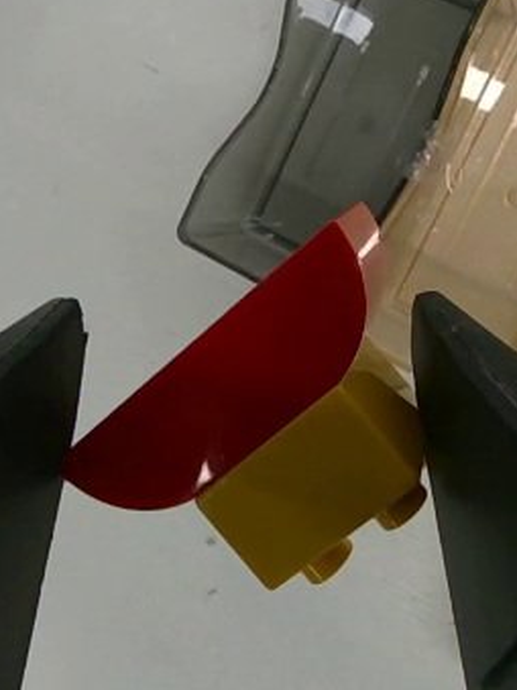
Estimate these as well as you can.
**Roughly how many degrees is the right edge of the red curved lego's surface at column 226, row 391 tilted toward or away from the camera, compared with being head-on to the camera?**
toward the camera by 15°

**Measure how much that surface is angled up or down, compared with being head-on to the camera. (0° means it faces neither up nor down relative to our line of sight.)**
down by 18°

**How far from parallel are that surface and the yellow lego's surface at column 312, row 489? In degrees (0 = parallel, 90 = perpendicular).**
5°

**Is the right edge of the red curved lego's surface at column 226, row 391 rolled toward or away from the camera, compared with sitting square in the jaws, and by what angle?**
toward the camera by 11°

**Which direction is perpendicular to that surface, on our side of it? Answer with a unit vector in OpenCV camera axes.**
(-0.21, 0.25, -0.94)

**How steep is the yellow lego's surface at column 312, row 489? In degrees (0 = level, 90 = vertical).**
15°

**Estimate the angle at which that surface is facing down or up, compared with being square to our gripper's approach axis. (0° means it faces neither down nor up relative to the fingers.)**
up by 41°

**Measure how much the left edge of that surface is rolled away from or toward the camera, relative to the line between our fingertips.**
away from the camera by 7°

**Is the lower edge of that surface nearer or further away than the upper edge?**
further away

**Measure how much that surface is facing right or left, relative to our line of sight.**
left by 6°

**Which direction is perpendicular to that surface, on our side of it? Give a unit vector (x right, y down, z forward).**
(-0.15, 0.31, -0.94)

